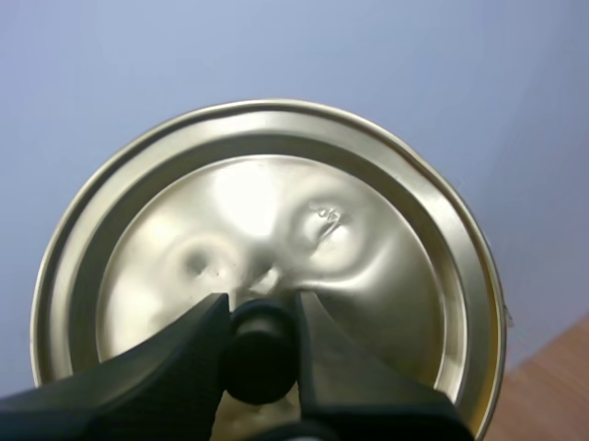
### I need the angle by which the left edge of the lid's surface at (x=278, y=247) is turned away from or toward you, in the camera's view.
3 deg away

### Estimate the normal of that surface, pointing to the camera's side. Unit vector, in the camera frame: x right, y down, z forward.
x=-0.02, y=-0.02, z=-1.00

